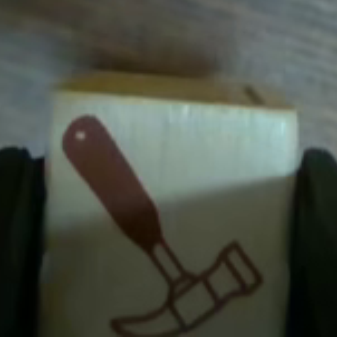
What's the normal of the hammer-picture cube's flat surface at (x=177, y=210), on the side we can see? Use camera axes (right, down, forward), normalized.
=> x=0.05, y=0.30, z=-0.95
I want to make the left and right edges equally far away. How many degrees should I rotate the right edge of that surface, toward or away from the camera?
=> Turn it 4 deg toward the camera.
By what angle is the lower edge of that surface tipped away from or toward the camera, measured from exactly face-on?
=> 20 deg away from the camera.
